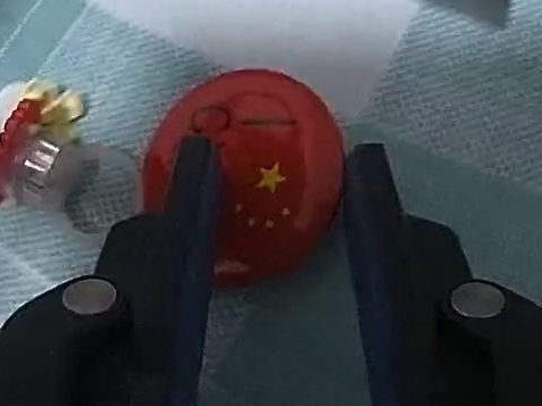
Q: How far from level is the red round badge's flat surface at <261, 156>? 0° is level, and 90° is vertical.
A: 1 degree.
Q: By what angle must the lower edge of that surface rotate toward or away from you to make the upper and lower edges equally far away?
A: Turn it 21 degrees away from me.
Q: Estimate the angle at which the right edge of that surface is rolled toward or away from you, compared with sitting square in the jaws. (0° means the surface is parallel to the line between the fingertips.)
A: 6 degrees toward.
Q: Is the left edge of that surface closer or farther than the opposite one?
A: Farther.
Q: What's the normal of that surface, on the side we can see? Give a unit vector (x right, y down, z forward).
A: x=-0.12, y=-0.29, z=-0.95
